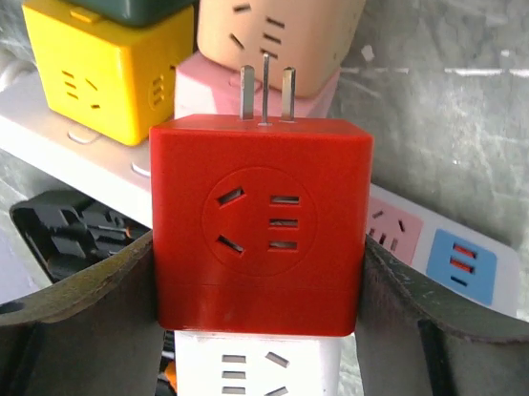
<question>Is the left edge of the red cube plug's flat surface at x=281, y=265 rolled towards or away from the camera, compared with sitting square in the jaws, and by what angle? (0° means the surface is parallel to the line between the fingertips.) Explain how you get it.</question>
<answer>Normal (right, down, forward): [-0.04, 0.07, -1.00]
Line between the fingertips: [1.00, 0.01, -0.04]
Result: 0°</answer>
